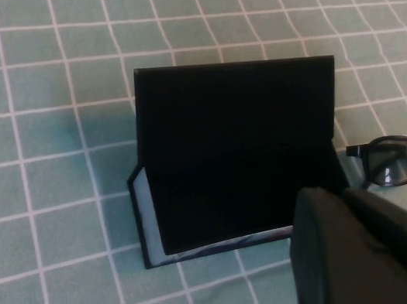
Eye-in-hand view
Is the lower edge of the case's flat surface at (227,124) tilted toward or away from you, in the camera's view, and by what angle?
7 degrees away.

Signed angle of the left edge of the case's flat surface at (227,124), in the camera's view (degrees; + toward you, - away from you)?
25

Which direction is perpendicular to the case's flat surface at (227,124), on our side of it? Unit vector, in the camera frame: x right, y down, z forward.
[0.37, 0.17, -0.91]

